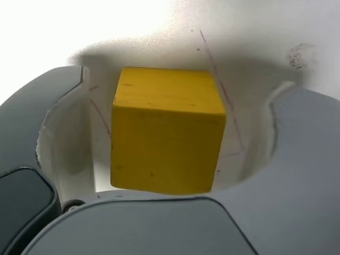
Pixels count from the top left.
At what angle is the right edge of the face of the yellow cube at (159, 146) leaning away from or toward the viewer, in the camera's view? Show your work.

Normal (right, down, forward): (0.04, 0.47, -0.88)
Result: 0 degrees

